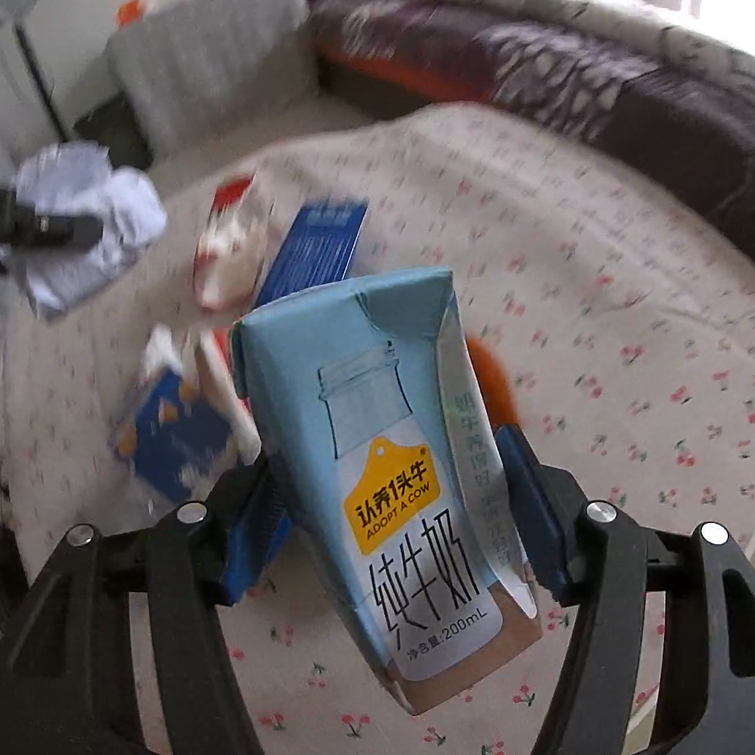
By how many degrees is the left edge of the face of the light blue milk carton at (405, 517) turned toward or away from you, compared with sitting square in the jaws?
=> 28 degrees toward
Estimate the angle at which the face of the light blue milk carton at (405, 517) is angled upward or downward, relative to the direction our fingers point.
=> 28 degrees up
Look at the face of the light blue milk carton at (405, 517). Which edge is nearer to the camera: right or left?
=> Left
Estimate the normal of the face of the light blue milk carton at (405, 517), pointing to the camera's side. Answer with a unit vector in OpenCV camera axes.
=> (0.42, -0.11, -0.90)
